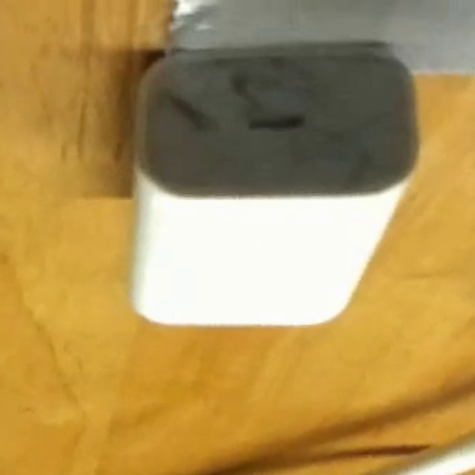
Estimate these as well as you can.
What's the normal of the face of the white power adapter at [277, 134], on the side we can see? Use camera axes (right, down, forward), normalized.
(0.12, -0.52, -0.85)
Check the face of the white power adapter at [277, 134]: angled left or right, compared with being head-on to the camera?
right
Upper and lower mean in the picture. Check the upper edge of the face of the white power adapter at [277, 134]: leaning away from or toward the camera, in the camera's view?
away
